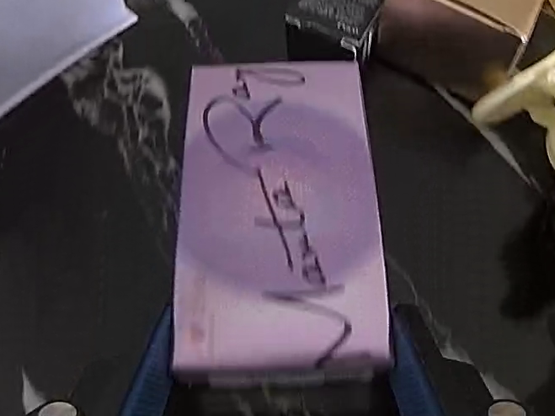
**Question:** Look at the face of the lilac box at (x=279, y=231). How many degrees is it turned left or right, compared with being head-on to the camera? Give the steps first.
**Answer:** Normal (right, down, forward): [-0.04, -0.46, -0.89]
Result: left by 2°

